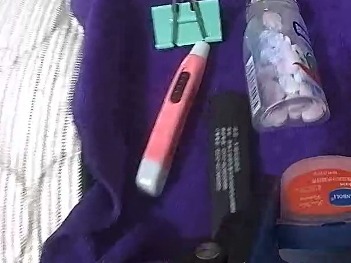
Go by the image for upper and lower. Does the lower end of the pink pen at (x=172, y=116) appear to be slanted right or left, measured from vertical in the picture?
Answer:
left
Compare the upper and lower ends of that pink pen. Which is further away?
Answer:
upper
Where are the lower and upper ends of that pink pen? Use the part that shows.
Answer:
(x=146, y=194) and (x=202, y=40)
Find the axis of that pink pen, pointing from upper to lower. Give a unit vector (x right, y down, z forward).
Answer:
[-0.32, 0.89, -0.31]
